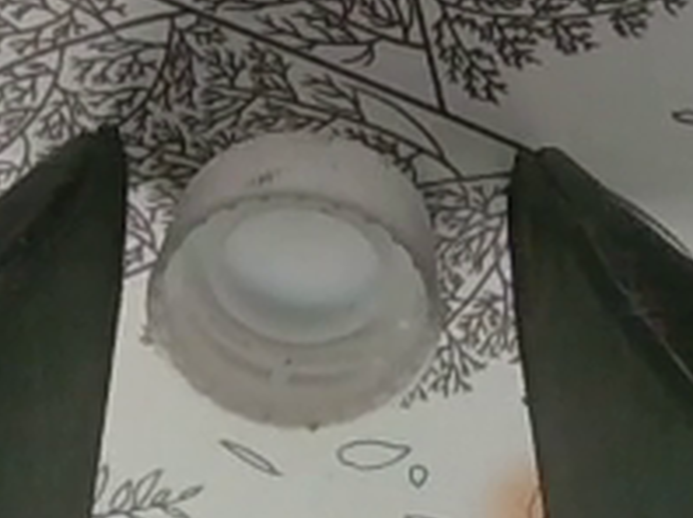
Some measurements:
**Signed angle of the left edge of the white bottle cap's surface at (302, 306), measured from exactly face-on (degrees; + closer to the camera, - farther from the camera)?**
2

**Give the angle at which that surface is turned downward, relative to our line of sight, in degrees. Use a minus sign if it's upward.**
37

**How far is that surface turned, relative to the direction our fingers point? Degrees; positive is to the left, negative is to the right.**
-3

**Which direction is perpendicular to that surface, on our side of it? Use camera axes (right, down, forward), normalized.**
x=0.05, y=0.57, z=-0.82

